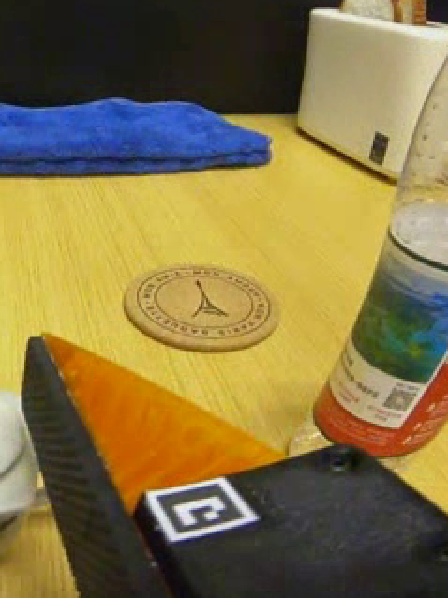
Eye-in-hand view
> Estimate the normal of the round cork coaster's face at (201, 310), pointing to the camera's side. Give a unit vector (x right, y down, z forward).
[0.19, -0.81, -0.55]
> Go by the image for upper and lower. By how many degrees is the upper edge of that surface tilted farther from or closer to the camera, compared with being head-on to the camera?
54 degrees farther from the camera.
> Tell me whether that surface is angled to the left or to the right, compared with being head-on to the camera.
To the right.
